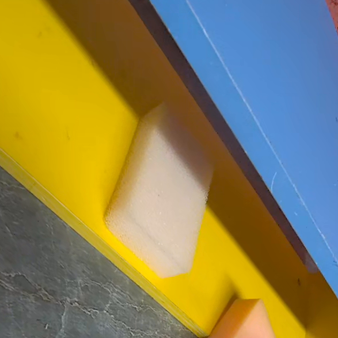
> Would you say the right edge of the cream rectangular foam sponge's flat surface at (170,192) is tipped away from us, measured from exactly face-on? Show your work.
Normal (right, down, forward): (0.74, -0.35, -0.58)
Result: Yes.
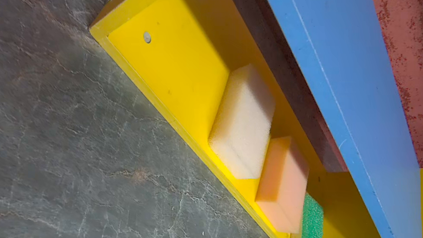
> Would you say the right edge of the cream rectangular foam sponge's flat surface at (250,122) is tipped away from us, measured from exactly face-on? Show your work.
Normal (right, down, forward): (0.80, -0.18, -0.57)
Result: Yes.
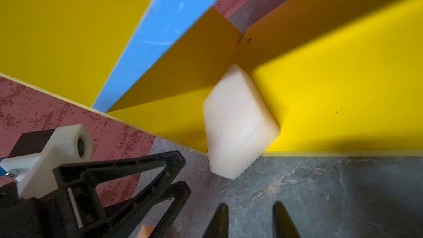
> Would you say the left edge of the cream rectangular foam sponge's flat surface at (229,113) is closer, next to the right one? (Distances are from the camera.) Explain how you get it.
Normal (right, down, forward): (-0.76, -0.43, -0.49)
Result: No.
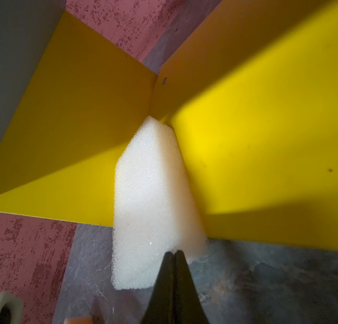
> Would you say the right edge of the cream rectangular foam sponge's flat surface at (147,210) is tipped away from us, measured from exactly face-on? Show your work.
Normal (right, down, forward): (-0.75, -0.30, -0.59)
Result: No.
